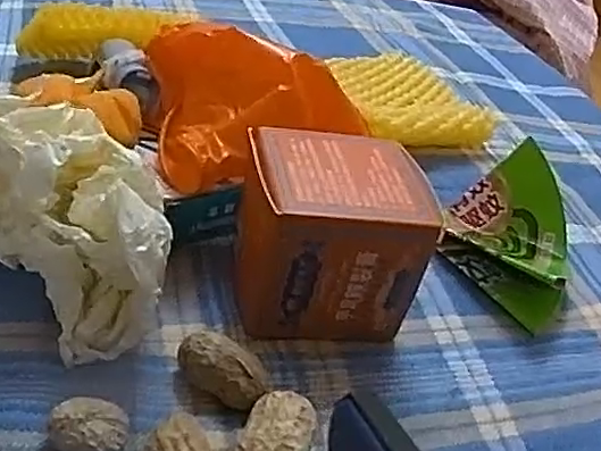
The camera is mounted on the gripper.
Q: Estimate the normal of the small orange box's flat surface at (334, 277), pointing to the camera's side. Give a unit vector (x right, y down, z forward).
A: x=0.18, y=0.57, z=-0.80
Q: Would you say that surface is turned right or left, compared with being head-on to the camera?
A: Right.
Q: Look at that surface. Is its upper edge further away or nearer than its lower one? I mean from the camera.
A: Nearer.
